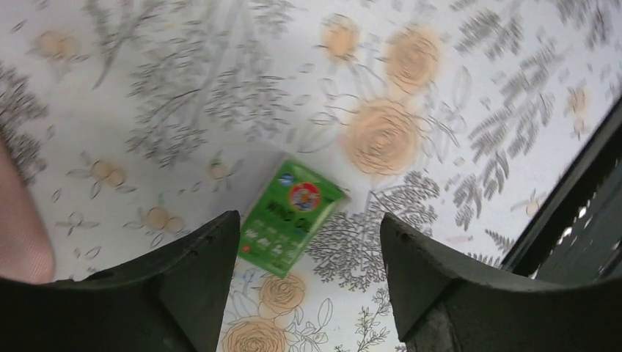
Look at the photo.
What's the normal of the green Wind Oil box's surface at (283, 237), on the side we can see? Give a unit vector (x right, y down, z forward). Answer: [-0.19, 0.15, -0.97]
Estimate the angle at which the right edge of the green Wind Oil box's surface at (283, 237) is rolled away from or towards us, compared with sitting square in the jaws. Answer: towards by 11 degrees
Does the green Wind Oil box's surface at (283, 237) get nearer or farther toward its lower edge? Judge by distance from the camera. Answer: farther
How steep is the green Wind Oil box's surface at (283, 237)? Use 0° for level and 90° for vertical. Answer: 17 degrees
